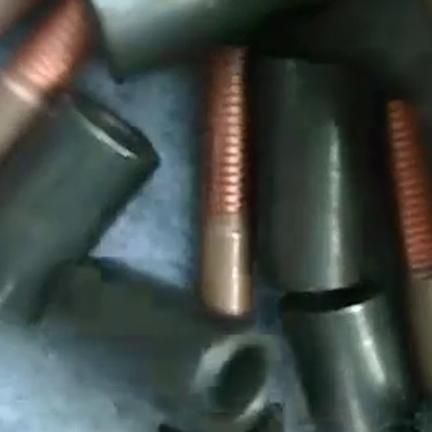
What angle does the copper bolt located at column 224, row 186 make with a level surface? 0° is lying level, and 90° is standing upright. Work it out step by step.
Ends: upper column 223, row 47; lower column 225, row 317
Axis, lower to upper (right, down, forward): x=0.00, y=-1.00, z=-0.10
Up: x=-0.13, y=0.22, z=-0.97
Result: 7 degrees

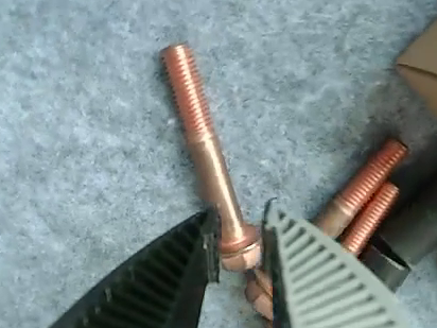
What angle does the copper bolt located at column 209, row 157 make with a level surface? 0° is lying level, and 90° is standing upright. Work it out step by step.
Ends: lower column 248, row 269; upper column 169, row 46
Axis, upper to lower (right, down, forward): x=0.32, y=0.90, z=0.30
Up: x=0.09, y=0.31, z=-0.95
Result: 1 degree

